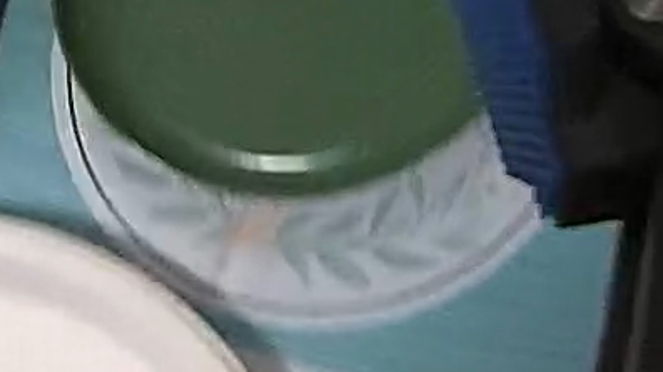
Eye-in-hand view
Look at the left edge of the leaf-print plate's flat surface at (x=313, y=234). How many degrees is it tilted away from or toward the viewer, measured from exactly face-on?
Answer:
away by 3 degrees
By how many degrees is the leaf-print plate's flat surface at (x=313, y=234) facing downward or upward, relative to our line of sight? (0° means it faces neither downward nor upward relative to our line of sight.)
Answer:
down by 4 degrees
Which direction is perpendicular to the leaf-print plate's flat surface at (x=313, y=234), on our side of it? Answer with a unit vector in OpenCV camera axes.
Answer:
(-0.03, 0.01, -1.00)
